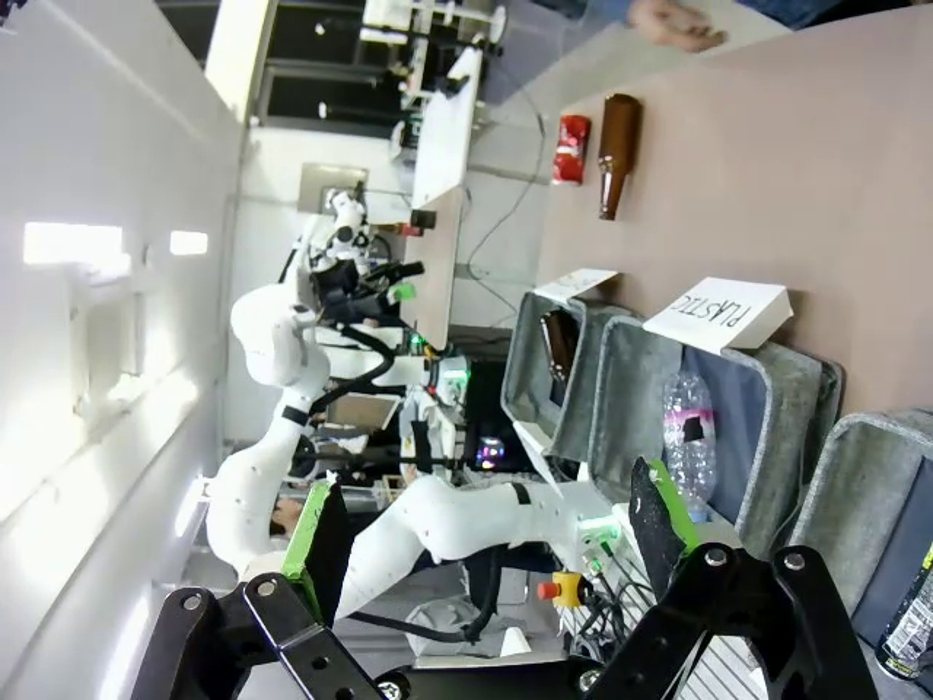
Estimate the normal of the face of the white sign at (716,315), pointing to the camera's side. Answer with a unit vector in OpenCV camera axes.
[-0.54, -0.79, -0.29]

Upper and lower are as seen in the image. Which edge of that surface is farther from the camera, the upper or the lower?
the upper edge

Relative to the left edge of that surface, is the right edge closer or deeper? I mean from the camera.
closer

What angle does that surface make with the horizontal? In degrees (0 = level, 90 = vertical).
50°

